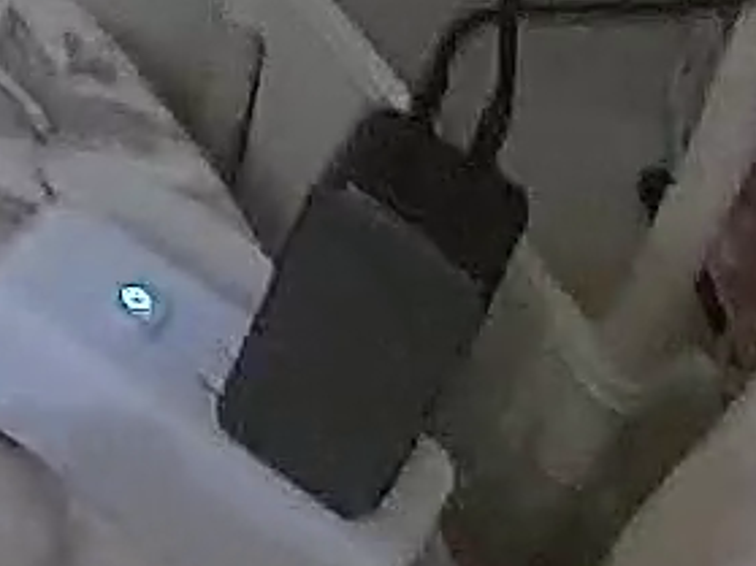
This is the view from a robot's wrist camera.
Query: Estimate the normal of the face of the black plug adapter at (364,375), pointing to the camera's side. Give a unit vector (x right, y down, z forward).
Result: x=-0.23, y=0.52, z=-0.82
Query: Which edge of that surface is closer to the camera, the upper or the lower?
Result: Upper
